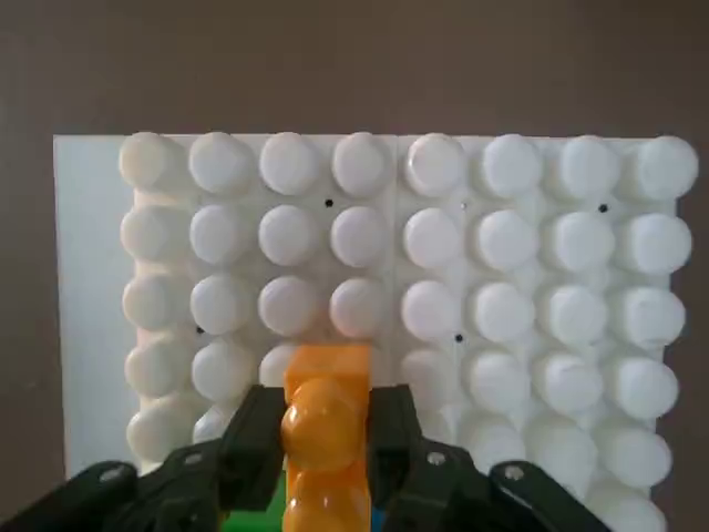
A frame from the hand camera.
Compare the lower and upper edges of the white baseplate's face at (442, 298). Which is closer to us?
The upper edge
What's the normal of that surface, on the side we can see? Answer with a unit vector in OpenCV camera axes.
x=-0.07, y=0.08, z=-0.99
